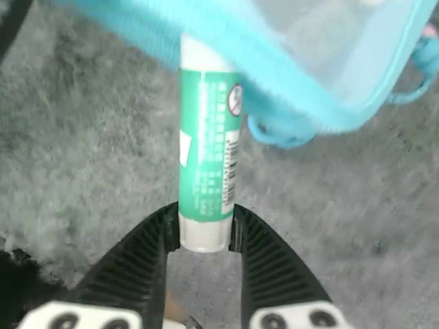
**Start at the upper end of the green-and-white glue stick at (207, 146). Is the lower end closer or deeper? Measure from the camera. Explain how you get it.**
Ends: lower (203, 252); upper (211, 36)
Axis, upper to lower (right, down, forward): (-0.05, 0.91, 0.40)
Result: deeper

